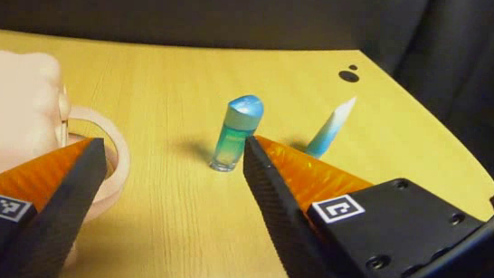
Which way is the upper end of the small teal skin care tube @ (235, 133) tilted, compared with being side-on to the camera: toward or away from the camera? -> toward the camera
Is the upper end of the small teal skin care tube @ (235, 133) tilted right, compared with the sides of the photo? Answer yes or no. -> yes
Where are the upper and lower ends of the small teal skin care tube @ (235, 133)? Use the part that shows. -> (249, 94) and (220, 171)
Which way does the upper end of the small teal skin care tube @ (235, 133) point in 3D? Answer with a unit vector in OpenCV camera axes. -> [0.21, -0.60, -0.77]
